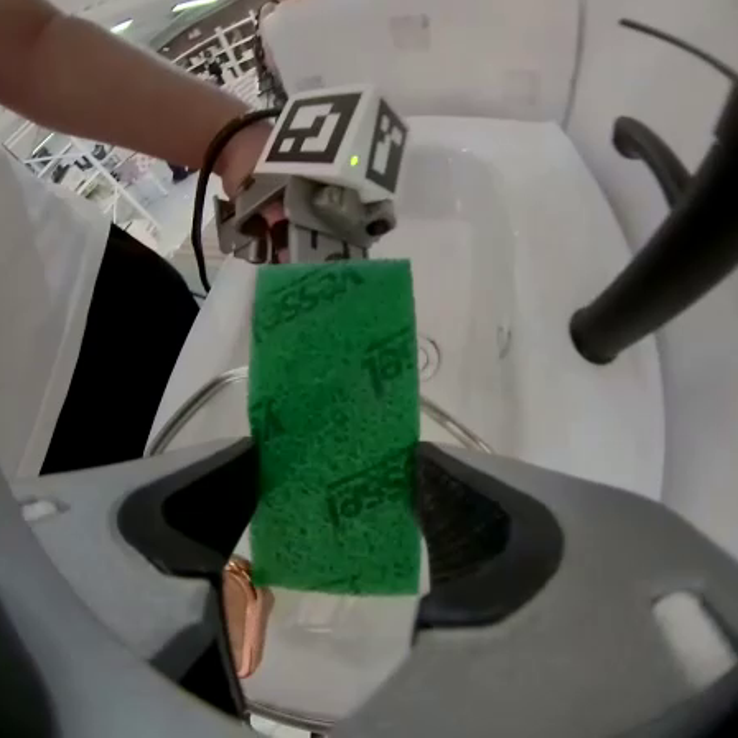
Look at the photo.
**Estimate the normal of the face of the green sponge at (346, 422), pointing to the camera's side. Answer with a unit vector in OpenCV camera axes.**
(0.03, 0.01, -1.00)

